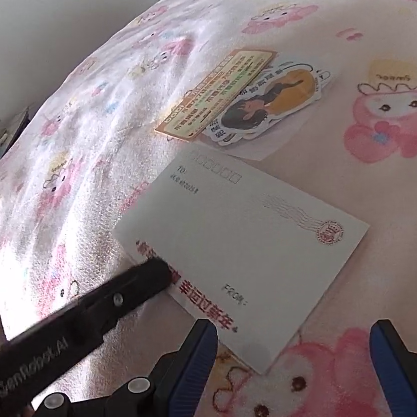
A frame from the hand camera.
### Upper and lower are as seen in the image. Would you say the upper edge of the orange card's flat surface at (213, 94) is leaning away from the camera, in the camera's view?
yes

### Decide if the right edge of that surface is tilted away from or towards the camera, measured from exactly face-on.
towards the camera

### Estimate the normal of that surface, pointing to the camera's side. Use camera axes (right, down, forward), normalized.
x=-0.50, y=-0.47, z=-0.72

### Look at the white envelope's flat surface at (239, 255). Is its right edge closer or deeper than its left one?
closer

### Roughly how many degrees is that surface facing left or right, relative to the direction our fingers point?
left by 15°

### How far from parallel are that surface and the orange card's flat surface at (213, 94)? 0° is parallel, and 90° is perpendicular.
5°

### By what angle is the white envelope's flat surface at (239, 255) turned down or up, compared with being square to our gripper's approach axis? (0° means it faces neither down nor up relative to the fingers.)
up by 39°

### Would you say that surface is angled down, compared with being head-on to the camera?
no

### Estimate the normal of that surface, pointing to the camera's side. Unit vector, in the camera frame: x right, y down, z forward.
x=-0.43, y=-0.51, z=-0.75

